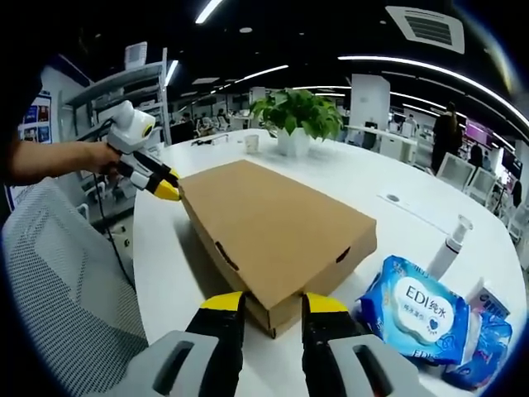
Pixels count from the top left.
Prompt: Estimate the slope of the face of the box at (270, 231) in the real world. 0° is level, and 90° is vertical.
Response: 2 degrees.

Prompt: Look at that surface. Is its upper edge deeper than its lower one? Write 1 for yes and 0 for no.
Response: 1

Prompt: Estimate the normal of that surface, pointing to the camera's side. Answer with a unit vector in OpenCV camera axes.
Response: x=-0.06, y=-0.87, z=-0.48

